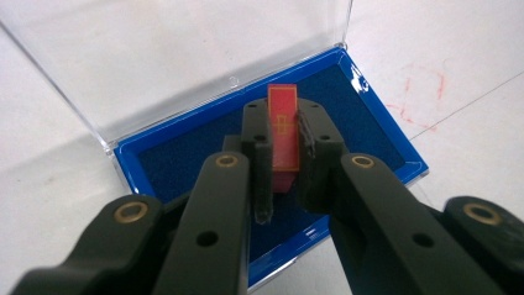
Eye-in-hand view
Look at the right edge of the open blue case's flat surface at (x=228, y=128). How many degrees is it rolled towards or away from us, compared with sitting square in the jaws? away by 7 degrees
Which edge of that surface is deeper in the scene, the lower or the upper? upper
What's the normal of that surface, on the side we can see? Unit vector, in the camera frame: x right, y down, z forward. [0.12, -0.29, -0.95]
